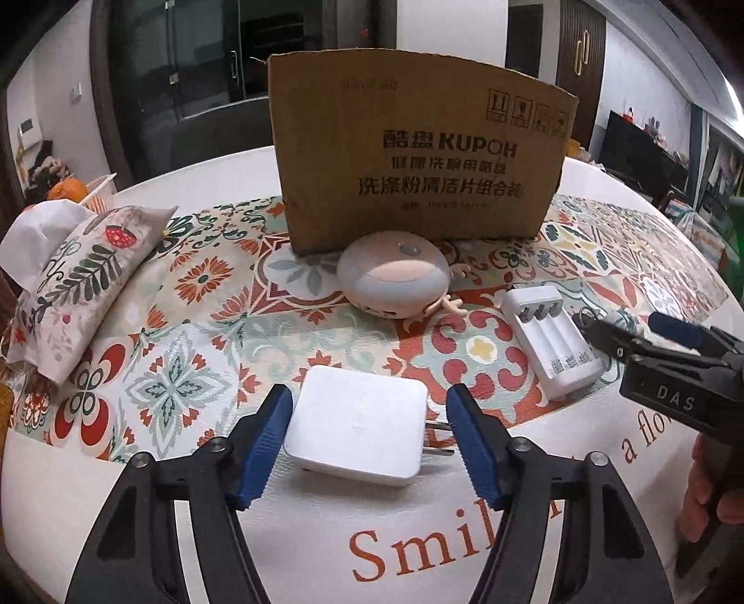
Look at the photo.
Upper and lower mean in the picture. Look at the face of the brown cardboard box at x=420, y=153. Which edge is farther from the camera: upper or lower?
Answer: the lower edge
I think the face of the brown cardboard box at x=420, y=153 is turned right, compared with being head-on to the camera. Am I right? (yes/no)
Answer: yes
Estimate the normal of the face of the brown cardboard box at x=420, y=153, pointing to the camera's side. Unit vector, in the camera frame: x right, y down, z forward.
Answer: x=0.19, y=0.72, z=-0.66
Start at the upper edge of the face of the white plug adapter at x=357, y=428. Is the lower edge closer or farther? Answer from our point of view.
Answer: closer
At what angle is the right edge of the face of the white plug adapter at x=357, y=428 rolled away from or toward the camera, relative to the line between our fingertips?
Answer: 1° toward the camera
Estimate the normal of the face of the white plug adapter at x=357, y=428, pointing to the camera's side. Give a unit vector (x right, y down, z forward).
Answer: x=0.01, y=-0.69, z=-0.72
